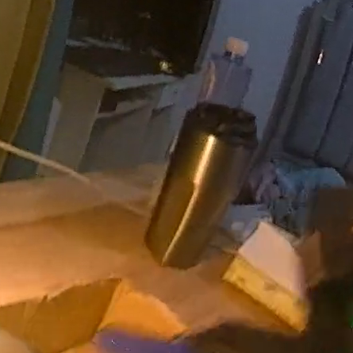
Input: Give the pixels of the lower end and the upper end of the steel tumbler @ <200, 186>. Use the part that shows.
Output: <163, 265> and <230, 103>
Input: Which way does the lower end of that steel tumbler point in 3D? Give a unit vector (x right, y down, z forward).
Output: x=-0.36, y=0.87, z=0.34
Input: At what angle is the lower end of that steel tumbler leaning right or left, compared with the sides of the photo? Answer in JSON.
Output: {"direction": "left", "degrees": 23}
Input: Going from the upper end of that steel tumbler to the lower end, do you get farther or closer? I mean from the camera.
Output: Farther
